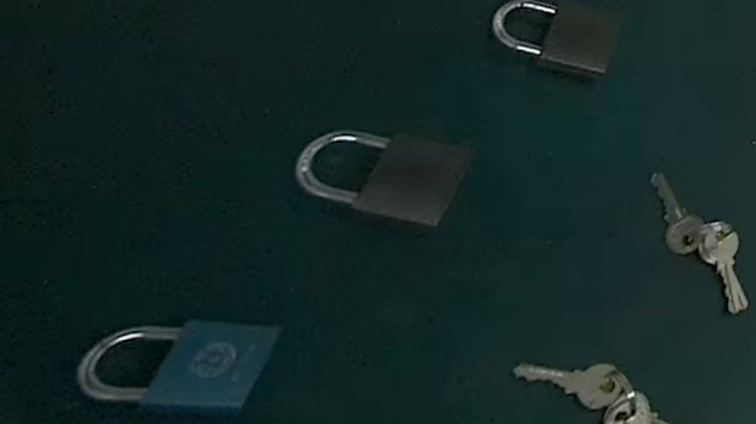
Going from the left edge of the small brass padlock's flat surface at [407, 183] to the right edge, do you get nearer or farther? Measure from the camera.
Farther

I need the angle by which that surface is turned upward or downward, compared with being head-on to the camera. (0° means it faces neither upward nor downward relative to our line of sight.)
21 degrees up

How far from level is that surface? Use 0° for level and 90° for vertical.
3 degrees

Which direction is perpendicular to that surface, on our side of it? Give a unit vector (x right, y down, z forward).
(0.14, -0.33, -0.93)

